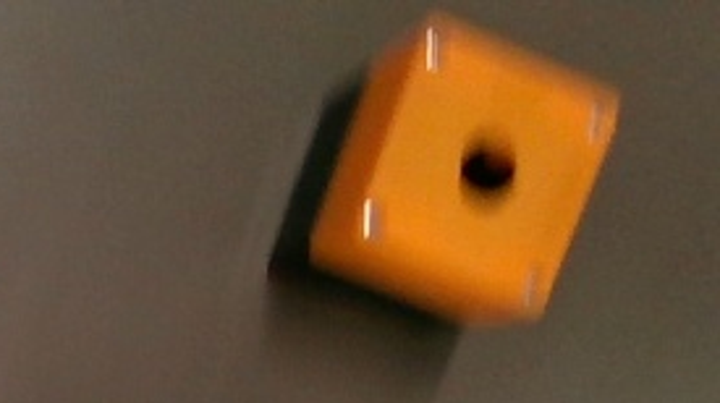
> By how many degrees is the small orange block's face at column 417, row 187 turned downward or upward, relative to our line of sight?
upward by 13°
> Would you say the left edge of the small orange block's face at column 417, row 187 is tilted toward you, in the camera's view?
yes
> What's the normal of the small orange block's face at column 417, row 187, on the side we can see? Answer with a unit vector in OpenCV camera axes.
[0.49, -0.19, -0.85]
